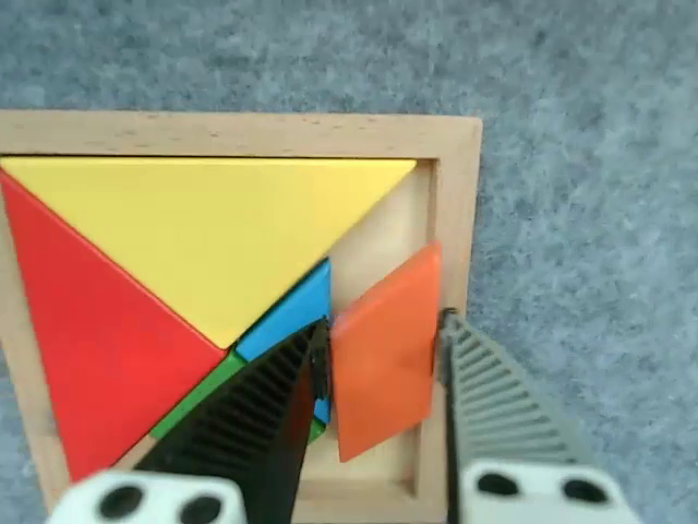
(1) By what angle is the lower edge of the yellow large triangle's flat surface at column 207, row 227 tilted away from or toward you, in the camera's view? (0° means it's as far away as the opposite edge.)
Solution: 15° away from me
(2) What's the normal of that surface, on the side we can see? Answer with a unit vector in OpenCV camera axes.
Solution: (0.03, 0.31, -0.95)
